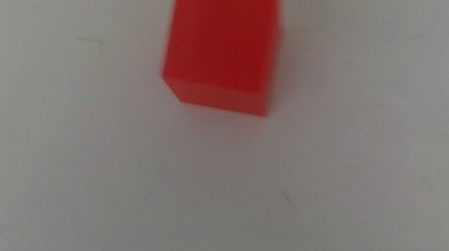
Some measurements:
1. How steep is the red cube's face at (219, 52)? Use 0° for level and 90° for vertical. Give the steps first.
Normal (right, down, forward): [-0.13, 0.02, -0.99]
Up: [-0.09, -0.17, -0.98]
Result: 11°
